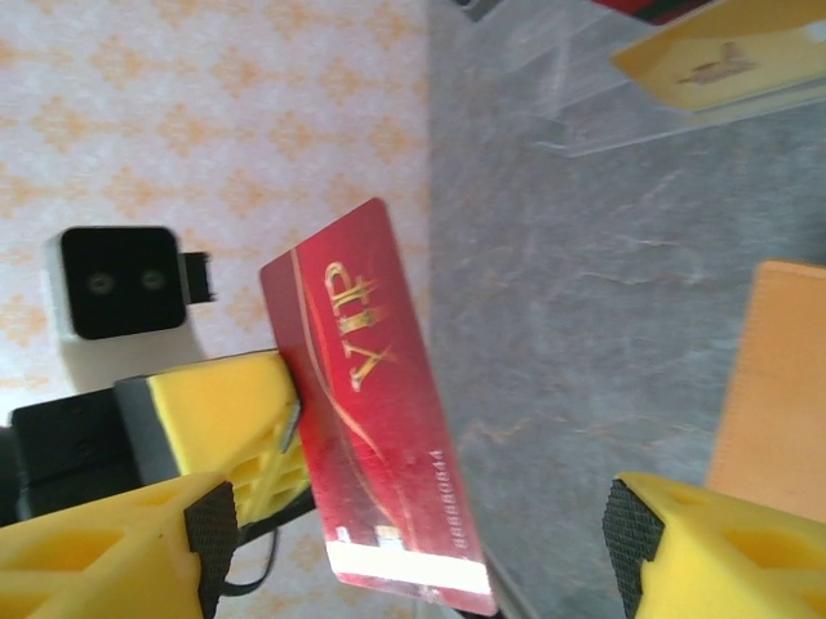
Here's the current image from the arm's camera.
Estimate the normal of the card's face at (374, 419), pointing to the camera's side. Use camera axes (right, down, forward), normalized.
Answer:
[-0.69, 0.16, -0.71]
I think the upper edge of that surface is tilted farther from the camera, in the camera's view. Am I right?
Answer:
no
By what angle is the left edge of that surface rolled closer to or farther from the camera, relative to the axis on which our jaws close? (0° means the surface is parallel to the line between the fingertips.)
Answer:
43° farther
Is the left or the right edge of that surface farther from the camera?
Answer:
left
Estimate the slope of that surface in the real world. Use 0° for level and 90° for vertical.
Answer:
29°
